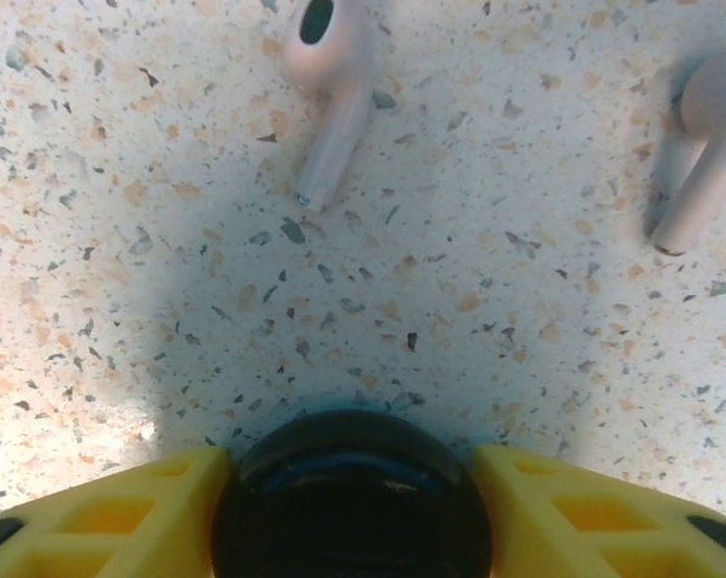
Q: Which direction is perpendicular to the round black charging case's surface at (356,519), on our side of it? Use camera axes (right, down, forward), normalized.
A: [0.01, 0.12, -0.99]
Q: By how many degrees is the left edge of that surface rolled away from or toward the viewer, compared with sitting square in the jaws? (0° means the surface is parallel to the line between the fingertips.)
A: 2° away from the viewer.
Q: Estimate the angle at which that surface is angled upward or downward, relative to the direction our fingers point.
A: 19° upward.
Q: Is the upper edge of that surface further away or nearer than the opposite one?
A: Nearer.
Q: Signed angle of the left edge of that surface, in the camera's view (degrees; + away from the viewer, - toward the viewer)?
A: 1
